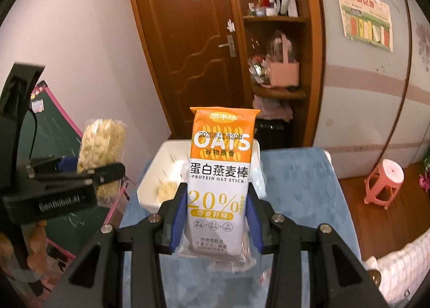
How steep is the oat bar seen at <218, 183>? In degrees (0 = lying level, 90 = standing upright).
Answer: 44°
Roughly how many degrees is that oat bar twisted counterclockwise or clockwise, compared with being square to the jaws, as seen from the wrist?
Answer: 6° clockwise
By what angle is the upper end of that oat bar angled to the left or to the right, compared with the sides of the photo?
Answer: 6° to the right
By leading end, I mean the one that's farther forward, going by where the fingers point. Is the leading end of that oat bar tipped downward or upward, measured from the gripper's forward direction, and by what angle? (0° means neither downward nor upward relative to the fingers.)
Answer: 72° upward
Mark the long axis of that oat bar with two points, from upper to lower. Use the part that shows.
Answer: <226, 106> and <210, 259>
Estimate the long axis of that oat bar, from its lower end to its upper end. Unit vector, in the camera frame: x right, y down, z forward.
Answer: (0.10, -0.99, -0.01)
